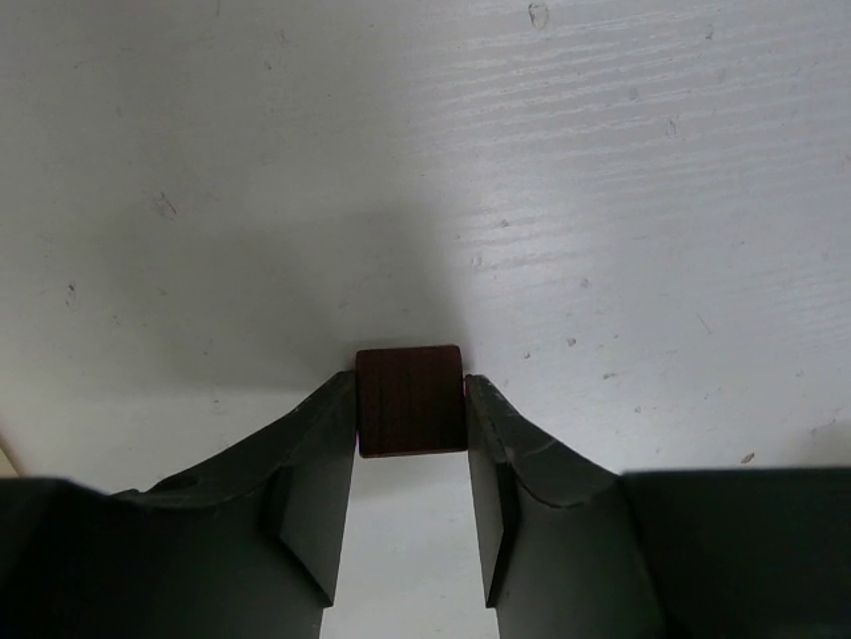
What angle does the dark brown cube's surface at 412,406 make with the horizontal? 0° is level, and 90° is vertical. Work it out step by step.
Normal (right, down, forward): x=0.01, y=-0.01, z=-1.00
Up: x=0.11, y=0.55, z=-0.83
Result: 34 degrees.
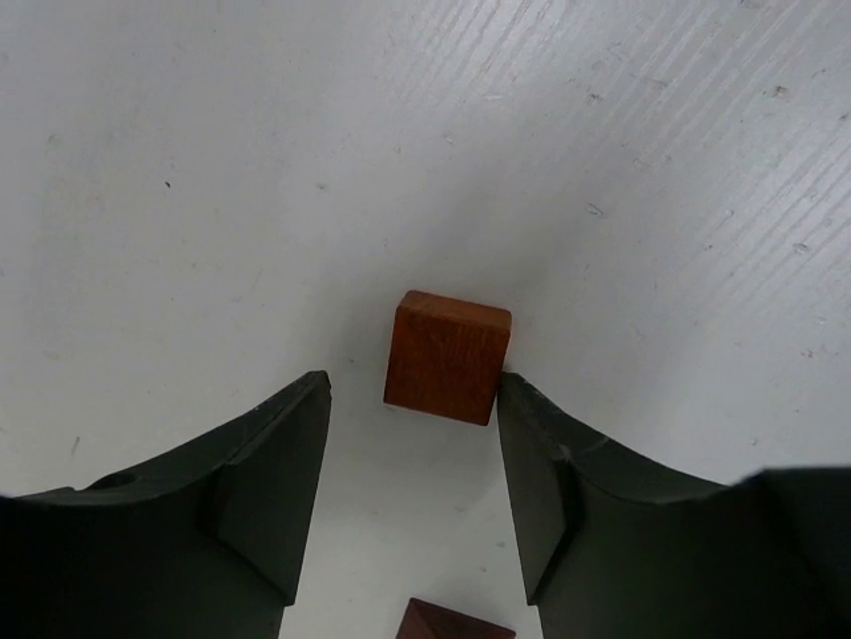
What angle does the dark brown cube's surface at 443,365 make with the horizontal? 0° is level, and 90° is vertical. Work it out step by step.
Normal (right, down, forward): x=-0.18, y=0.38, z=-0.91
Up: x=-0.17, y=0.38, z=-0.91
Result: 1 degree.
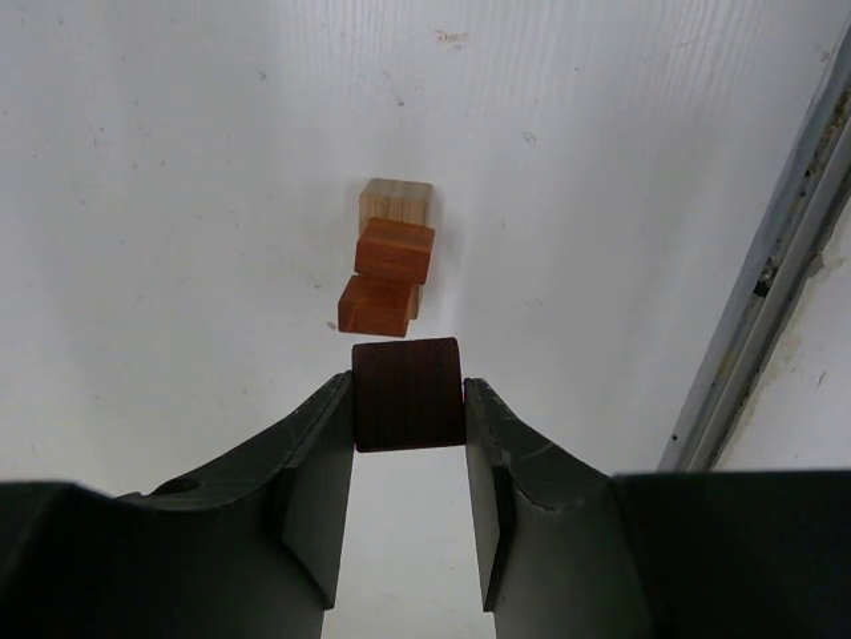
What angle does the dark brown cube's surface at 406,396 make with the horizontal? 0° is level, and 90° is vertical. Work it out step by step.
Normal (right, down, forward): x=-0.05, y=-0.18, z=-0.98
Up: x=-0.08, y=0.49, z=-0.87
Result: 40 degrees.
